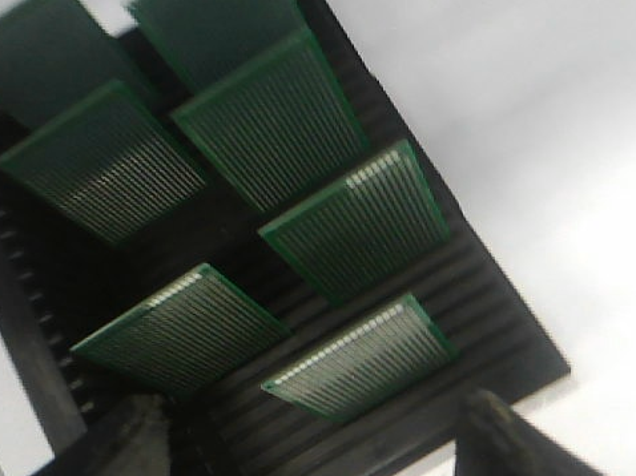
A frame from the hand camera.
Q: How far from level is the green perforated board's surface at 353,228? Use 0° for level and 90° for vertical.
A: 73 degrees
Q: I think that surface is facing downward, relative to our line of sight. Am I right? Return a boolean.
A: true
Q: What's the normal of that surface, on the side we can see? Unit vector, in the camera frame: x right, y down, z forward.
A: x=0.42, y=0.72, z=-0.56
